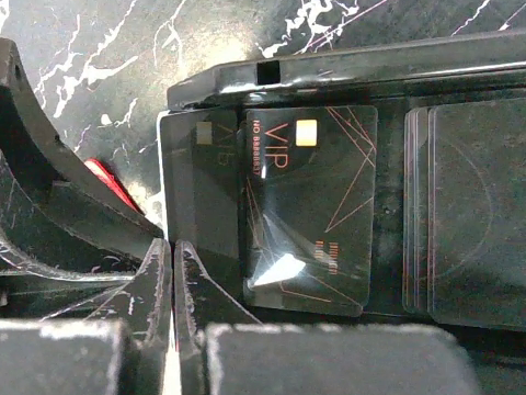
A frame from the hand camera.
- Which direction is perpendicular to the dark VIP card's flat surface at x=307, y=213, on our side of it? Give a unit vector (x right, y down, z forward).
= [-0.22, 0.18, -0.96]
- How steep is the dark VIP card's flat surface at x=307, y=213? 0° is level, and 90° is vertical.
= 1 degree.
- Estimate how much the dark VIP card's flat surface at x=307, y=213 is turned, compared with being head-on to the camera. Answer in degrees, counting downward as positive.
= 12
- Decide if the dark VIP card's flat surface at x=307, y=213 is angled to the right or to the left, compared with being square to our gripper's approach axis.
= Left.
